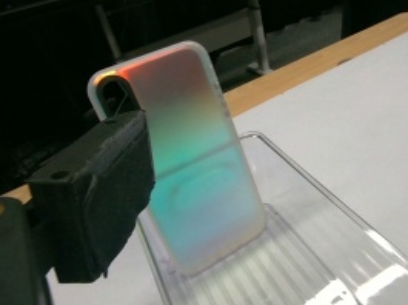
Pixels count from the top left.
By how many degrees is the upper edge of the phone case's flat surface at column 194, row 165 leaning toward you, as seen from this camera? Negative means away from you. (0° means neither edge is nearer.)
16
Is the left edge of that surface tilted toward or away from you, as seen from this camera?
toward
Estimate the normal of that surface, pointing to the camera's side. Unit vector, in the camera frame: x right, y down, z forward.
(0.27, 0.23, -0.93)
